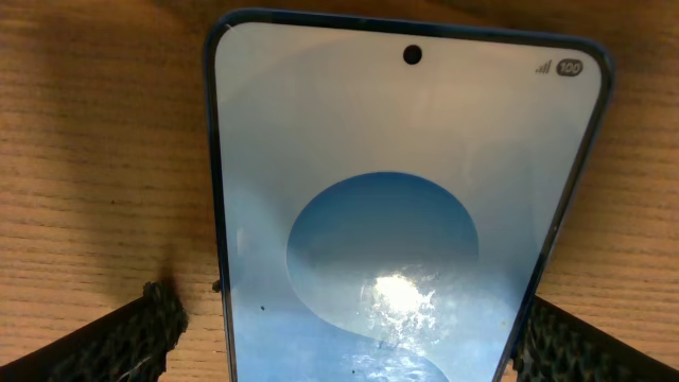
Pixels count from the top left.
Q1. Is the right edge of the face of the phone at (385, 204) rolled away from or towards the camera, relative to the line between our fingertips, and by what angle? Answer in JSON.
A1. {"direction": "towards", "degrees": 1}

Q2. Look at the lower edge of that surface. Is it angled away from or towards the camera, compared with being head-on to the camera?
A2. Away.

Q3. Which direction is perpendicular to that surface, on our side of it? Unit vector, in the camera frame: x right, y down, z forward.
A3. (-0.02, 0.40, -0.92)

